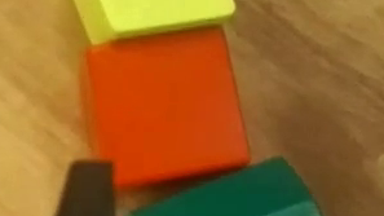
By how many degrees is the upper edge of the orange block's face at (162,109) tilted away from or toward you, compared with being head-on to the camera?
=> away from me by 11°
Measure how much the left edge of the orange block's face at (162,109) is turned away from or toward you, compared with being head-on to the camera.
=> toward me by 6°
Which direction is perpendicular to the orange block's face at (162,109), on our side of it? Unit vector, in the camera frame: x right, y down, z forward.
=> x=0.13, y=-0.19, z=-0.97
